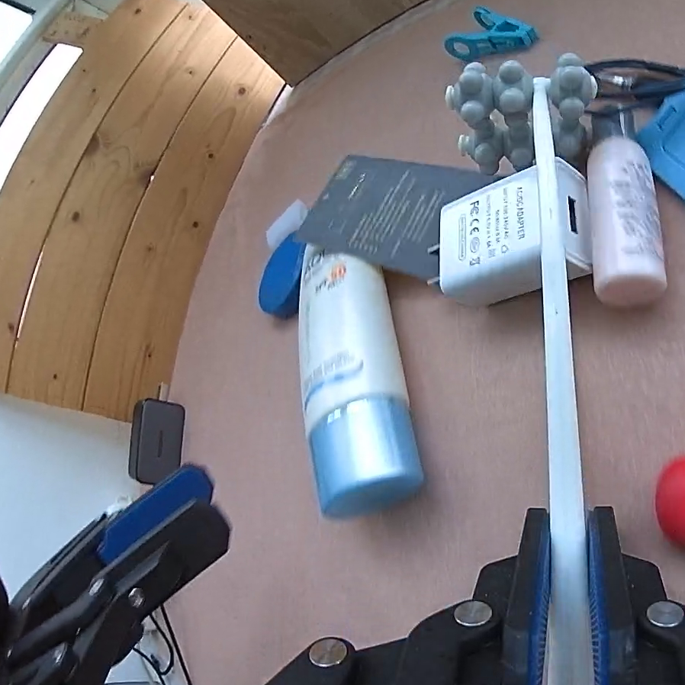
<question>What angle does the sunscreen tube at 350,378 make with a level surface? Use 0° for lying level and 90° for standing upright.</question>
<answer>2°.</answer>
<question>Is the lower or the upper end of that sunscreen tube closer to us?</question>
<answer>Lower.</answer>
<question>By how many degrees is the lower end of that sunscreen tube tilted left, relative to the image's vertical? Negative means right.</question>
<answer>-7</answer>
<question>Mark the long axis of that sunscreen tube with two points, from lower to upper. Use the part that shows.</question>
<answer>374,512 and 339,243</answer>
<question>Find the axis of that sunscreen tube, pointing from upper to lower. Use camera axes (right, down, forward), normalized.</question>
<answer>x=0.09, y=0.80, z=-0.60</answer>
